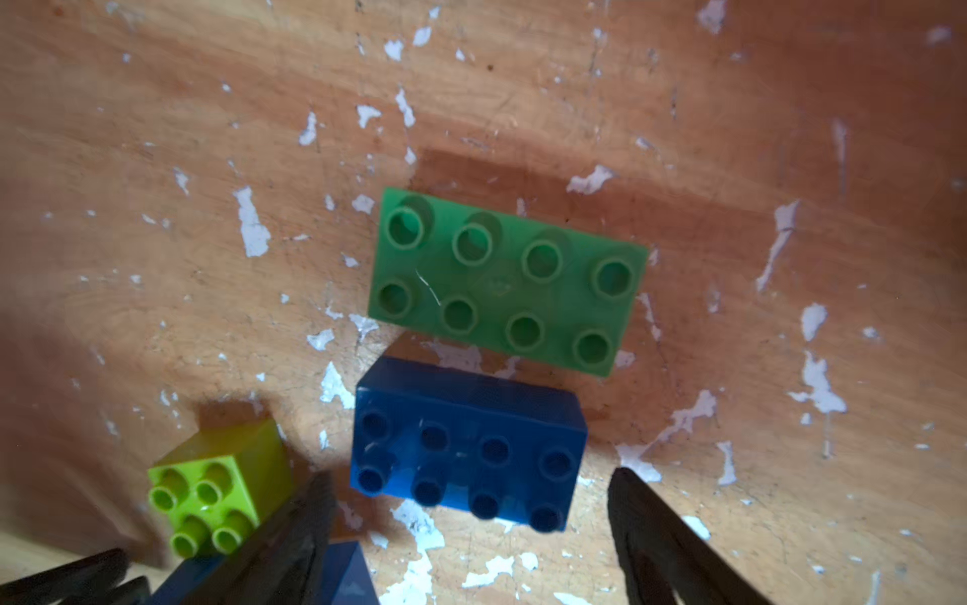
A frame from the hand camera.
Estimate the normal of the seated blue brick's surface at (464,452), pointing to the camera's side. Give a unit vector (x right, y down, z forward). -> x=-0.07, y=0.23, z=-0.97
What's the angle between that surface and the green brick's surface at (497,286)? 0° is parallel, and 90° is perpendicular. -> 1 degree.
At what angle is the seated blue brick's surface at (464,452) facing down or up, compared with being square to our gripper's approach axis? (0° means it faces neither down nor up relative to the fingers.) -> 14 degrees up.
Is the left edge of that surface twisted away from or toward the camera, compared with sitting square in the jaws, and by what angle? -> 5 degrees away.
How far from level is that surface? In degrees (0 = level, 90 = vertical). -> 1 degree.
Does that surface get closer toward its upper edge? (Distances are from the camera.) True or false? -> True.
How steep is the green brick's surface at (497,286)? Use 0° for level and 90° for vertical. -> 2 degrees.
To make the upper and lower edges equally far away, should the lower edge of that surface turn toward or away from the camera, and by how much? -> Turn it 9 degrees toward the camera.
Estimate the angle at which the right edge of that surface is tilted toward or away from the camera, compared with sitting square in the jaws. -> 5 degrees toward.
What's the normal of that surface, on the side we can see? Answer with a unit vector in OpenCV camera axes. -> x=-0.07, y=0.21, z=-0.98
